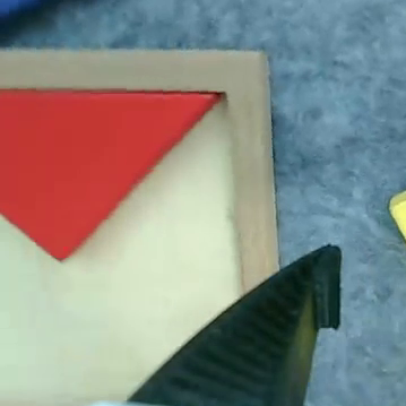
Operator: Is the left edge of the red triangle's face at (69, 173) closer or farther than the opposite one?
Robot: farther
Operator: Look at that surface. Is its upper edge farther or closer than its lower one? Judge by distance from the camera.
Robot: closer
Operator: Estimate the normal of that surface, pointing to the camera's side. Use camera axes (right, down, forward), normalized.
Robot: (-0.32, 0.29, -0.90)
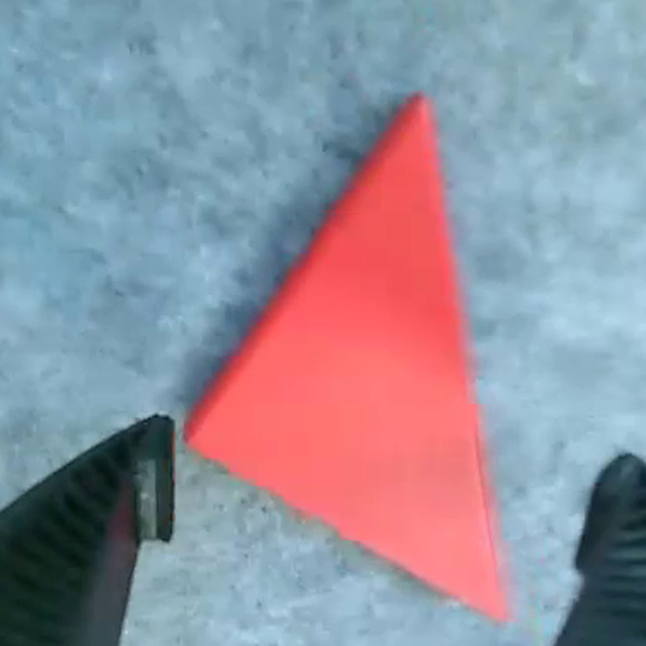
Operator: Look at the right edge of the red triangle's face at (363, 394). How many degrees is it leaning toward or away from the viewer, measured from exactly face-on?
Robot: away by 12°
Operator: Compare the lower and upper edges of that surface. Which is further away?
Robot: lower
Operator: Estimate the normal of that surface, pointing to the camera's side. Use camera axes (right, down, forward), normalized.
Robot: (0.14, 0.38, -0.92)
